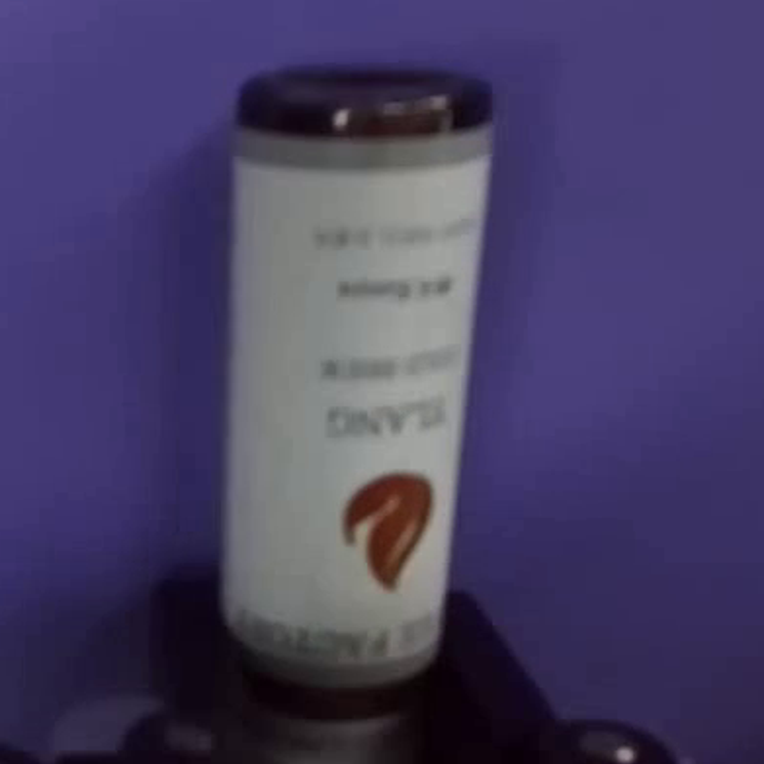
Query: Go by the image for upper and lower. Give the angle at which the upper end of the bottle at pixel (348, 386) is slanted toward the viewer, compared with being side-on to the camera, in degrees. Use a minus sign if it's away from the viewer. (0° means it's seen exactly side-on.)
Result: 17
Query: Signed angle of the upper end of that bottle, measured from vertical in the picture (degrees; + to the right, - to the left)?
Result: 3
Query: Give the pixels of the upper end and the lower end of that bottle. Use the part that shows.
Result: (366, 68) and (331, 690)
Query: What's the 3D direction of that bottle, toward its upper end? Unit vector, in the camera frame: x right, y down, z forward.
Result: (0.05, -0.96, -0.28)
